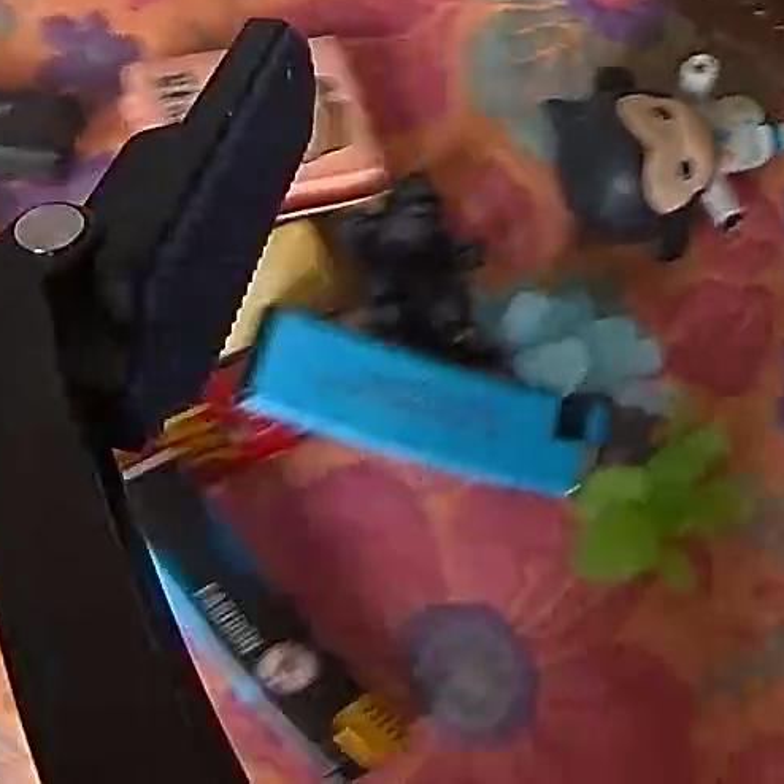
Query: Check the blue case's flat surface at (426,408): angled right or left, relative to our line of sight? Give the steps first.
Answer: Normal (right, down, forward): x=0.27, y=0.00, z=-0.96
Result: Right.
